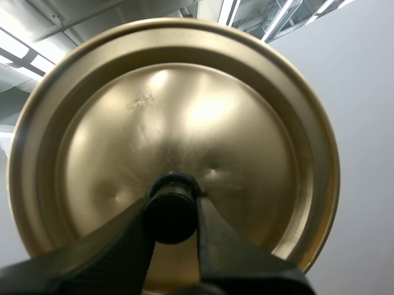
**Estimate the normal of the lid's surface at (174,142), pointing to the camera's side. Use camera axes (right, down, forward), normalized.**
x=0.01, y=0.03, z=-1.00

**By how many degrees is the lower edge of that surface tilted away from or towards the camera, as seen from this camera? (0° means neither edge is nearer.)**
0°.

